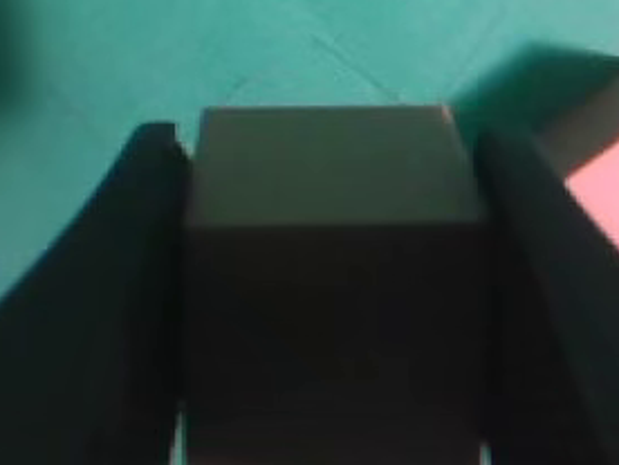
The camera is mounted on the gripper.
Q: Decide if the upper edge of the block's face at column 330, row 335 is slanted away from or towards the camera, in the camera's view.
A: towards
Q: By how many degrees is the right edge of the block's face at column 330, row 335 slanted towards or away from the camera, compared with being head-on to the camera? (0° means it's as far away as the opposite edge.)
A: 4 degrees away
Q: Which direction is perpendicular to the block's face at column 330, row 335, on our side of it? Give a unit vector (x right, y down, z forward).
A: x=0.05, y=0.45, z=-0.89
